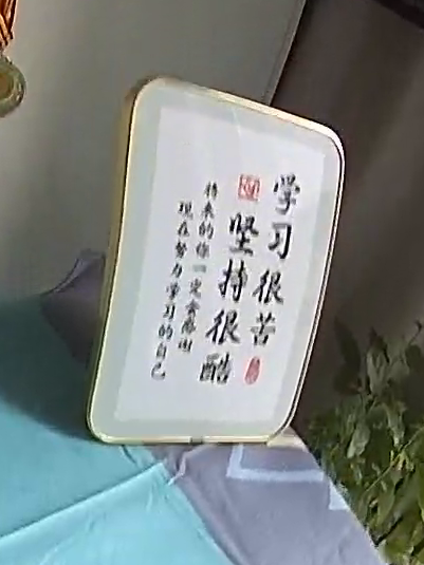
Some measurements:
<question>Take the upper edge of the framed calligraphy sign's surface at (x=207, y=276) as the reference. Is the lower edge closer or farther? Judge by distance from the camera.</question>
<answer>Farther.</answer>
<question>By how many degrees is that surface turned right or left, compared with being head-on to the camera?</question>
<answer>Right by 35 deg.</answer>
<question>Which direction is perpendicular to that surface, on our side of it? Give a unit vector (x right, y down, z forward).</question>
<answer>x=0.57, y=0.24, z=-0.79</answer>
